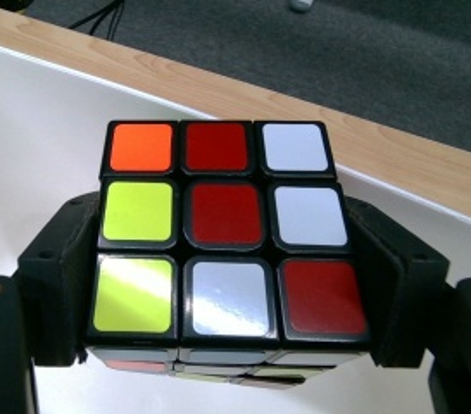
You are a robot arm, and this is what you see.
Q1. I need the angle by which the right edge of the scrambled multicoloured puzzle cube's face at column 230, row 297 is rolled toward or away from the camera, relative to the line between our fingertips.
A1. 1° toward

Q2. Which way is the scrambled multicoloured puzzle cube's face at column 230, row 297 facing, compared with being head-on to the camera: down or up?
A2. up

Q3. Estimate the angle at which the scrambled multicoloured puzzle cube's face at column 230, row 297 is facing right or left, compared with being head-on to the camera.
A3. 6° right

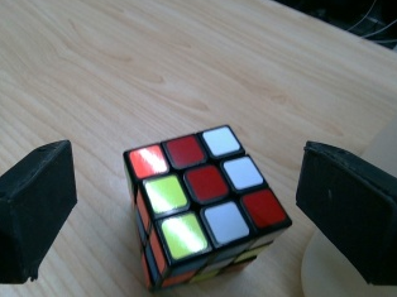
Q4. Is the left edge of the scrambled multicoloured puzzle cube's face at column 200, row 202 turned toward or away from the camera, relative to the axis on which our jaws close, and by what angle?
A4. 4° toward

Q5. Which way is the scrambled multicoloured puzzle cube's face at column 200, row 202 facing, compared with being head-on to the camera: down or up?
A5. up

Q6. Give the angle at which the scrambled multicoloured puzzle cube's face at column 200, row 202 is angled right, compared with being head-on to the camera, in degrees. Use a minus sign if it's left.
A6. 12

